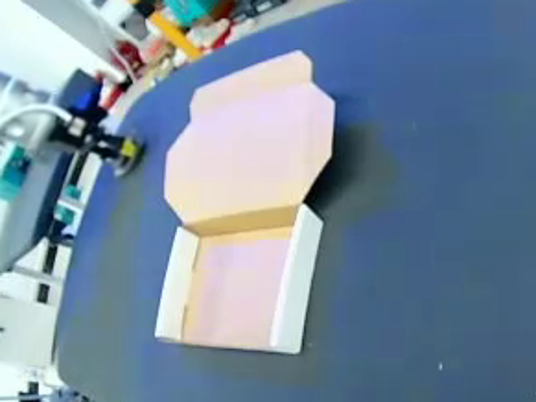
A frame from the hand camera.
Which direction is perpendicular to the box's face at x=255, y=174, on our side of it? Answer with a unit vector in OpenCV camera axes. (-0.62, -0.13, -0.78)
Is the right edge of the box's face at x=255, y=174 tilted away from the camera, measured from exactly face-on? No
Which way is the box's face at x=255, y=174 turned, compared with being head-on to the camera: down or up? Up
